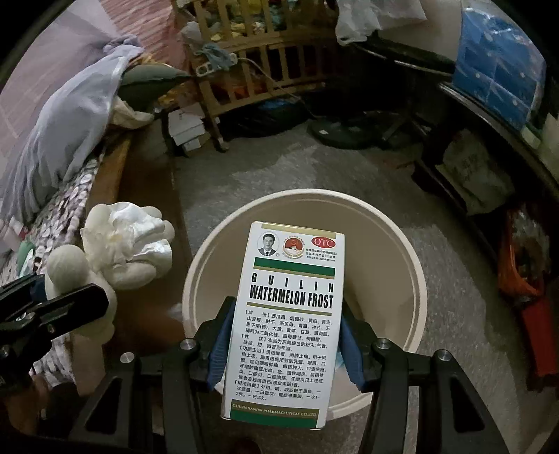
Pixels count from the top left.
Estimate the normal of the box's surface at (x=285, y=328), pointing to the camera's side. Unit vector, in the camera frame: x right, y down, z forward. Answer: (-0.01, -0.46, -0.89)
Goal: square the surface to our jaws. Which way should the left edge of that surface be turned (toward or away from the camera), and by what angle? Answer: 0°.
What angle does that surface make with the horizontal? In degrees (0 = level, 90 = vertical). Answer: 11°.
